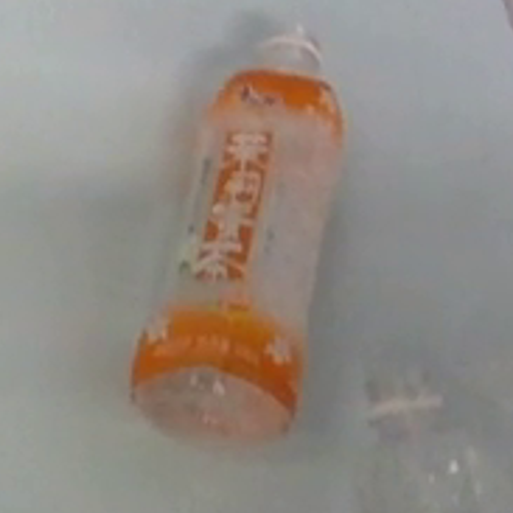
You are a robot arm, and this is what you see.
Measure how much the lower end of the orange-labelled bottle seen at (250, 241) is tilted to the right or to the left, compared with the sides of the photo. 12° left.
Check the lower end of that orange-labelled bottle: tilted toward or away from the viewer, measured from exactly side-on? Toward.
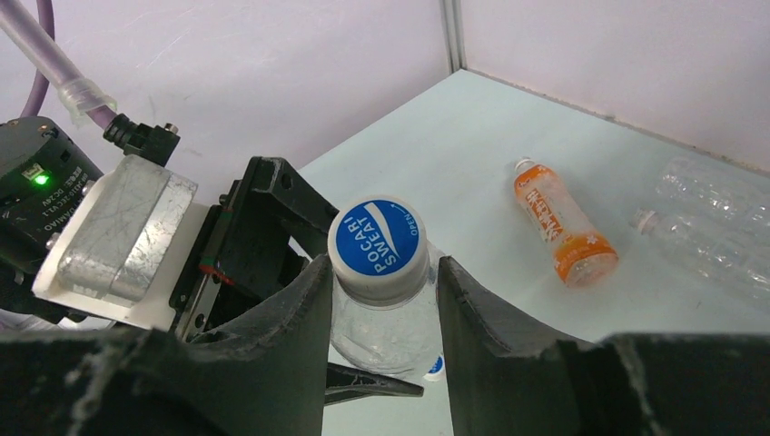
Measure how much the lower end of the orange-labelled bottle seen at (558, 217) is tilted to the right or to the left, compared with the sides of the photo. 32° right.
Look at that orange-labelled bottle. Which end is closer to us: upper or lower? Lower.
